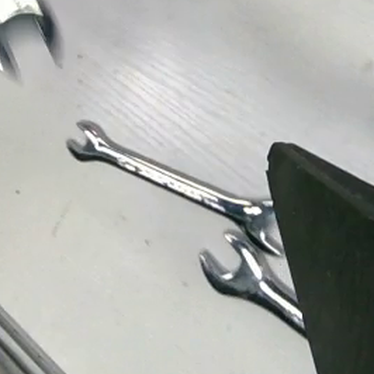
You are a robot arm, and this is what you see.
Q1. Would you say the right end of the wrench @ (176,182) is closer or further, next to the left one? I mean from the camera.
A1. Closer

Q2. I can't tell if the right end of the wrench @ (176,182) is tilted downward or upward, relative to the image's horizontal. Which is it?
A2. Downward

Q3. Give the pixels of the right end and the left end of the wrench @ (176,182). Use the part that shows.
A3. (290,234) and (71,133)

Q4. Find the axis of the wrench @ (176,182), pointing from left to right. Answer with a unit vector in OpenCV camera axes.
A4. x=0.87, y=0.39, z=-0.30

